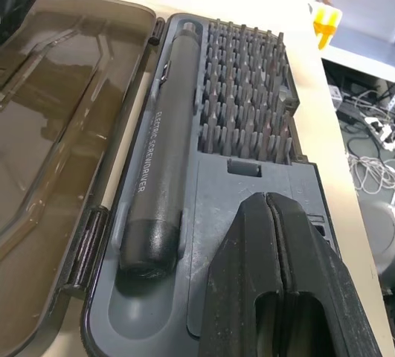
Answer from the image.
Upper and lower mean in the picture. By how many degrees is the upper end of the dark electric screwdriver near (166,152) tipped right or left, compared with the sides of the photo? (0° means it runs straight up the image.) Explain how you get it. Ends: upper (193,23); lower (142,276)
Result: right by 11°
